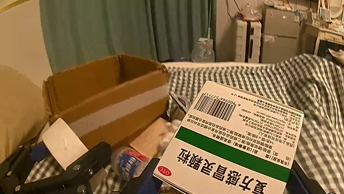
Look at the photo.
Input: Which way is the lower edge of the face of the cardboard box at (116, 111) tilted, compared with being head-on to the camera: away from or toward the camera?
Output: Away from the camera
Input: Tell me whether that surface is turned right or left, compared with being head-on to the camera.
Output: Right
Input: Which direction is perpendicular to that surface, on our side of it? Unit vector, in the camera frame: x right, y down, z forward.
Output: (0.74, 0.28, -0.61)
